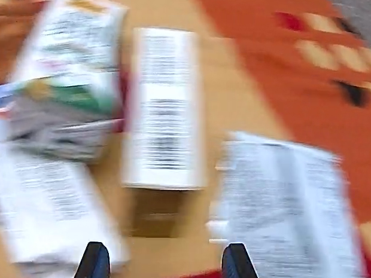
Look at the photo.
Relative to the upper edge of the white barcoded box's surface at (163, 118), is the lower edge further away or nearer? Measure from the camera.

nearer

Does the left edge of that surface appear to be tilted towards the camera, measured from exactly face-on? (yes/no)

yes

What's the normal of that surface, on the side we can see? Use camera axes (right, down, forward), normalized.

x=0.19, y=-0.60, z=-0.78

